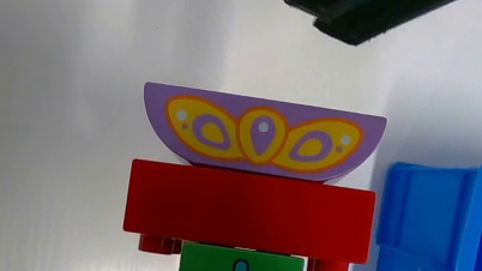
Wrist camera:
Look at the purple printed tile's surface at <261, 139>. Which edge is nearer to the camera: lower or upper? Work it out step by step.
Normal (right, down, forward): [0.00, -0.22, -0.98]
Result: lower

